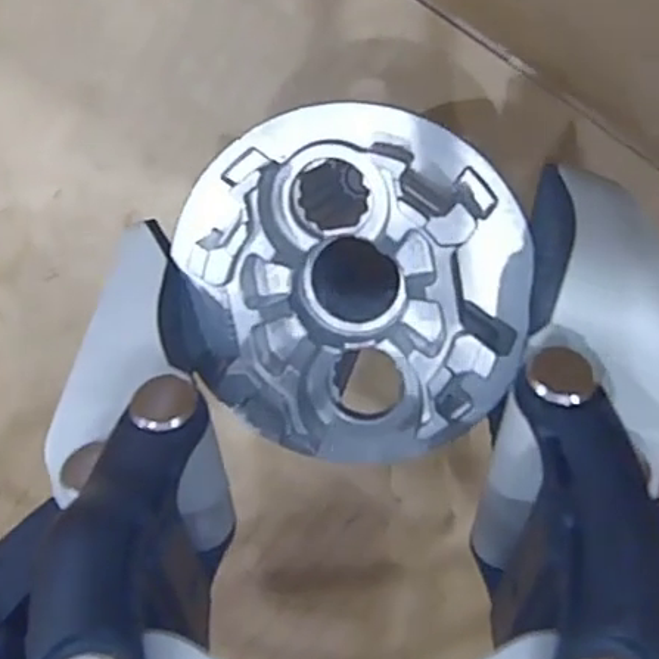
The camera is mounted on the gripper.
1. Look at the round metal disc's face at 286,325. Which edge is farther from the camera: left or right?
left
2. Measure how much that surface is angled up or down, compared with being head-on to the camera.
down by 14 degrees
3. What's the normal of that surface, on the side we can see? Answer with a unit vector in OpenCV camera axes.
[-0.16, 0.24, -0.96]
